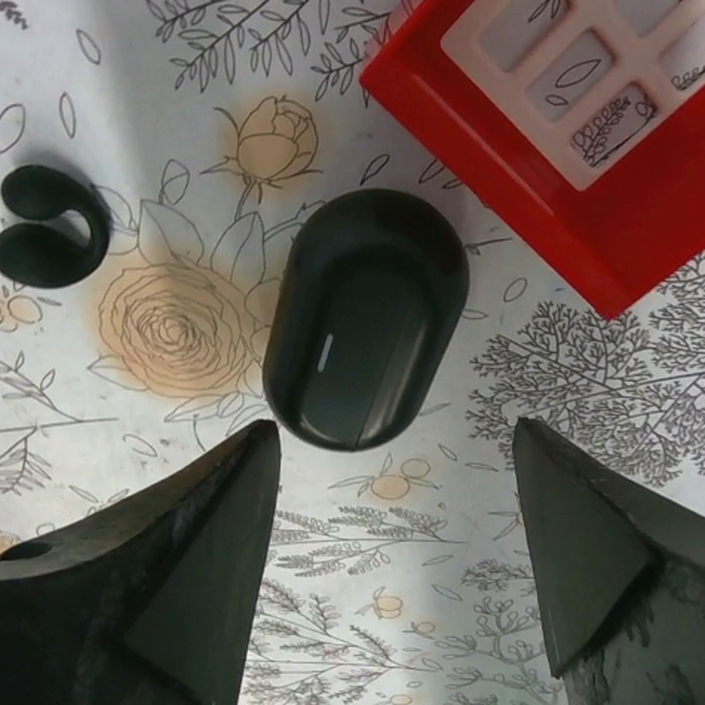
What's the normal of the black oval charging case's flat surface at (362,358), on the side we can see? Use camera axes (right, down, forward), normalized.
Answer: (-0.12, 0.51, -0.85)
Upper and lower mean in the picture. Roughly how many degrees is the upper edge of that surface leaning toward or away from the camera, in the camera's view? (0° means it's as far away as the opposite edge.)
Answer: 31 degrees toward the camera.
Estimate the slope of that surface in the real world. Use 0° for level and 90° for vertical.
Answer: 5 degrees.
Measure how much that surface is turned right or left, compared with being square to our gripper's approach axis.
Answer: 3 degrees left.
